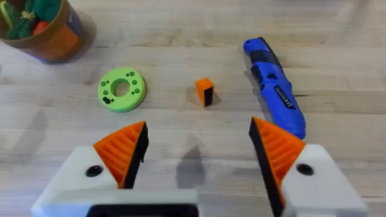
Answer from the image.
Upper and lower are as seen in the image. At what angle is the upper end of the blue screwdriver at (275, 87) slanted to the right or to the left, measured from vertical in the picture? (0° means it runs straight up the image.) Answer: Left by 23°.
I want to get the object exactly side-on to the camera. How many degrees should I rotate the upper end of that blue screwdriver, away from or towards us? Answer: Turn it towards us by 18°.
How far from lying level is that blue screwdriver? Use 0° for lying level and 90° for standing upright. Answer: 2°.
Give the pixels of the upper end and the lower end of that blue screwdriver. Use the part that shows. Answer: (253, 36) and (297, 140)
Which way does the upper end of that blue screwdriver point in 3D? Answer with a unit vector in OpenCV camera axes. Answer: [-0.25, -0.91, 0.32]
